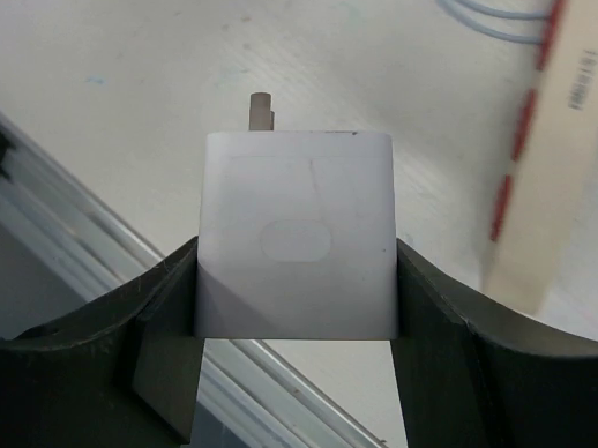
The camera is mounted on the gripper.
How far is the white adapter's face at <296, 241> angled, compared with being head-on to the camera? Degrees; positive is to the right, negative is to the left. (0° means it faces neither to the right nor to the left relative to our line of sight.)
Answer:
-2
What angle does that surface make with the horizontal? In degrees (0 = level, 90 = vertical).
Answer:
30 degrees
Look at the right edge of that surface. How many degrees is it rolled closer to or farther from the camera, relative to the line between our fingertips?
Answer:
1 degree closer
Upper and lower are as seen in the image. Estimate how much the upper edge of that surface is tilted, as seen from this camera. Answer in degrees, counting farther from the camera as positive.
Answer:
3
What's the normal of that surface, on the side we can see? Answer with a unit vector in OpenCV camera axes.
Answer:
[-0.03, -0.09, -1.00]
